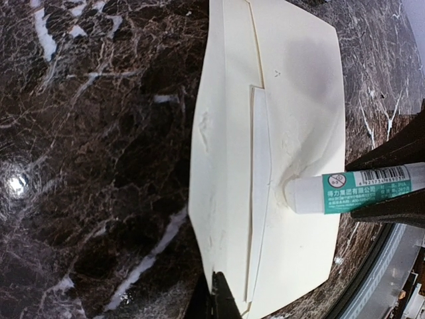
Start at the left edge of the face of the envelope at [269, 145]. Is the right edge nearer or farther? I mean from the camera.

Farther.

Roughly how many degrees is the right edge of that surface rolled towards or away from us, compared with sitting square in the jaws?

27 degrees away.

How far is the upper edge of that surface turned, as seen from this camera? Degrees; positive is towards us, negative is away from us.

2

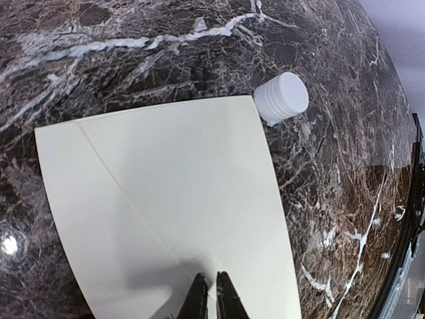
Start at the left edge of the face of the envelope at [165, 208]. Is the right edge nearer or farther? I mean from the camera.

Farther.

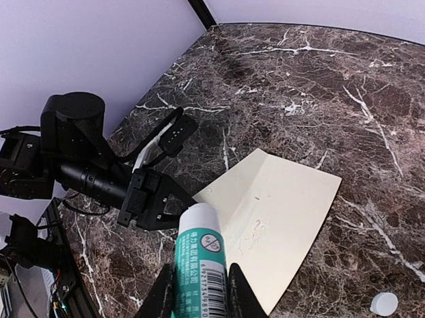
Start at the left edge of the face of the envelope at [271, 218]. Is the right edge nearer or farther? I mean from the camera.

Nearer.

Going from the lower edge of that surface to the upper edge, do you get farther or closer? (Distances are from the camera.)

Farther.

